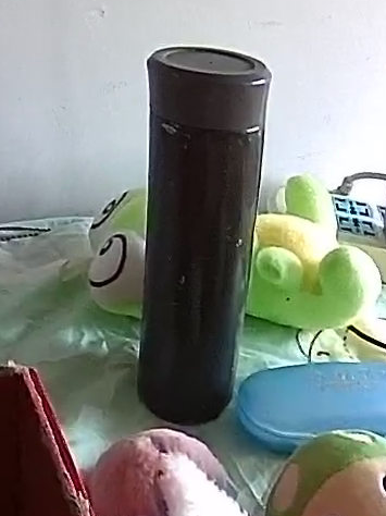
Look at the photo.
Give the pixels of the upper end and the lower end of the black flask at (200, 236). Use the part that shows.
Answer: (211, 47) and (178, 425)
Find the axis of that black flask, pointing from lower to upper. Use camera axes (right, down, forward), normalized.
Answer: x=0.10, y=-0.88, z=-0.47
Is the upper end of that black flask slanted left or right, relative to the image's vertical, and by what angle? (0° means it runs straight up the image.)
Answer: 5 degrees right
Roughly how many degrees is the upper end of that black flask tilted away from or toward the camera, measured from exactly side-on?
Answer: 28 degrees toward
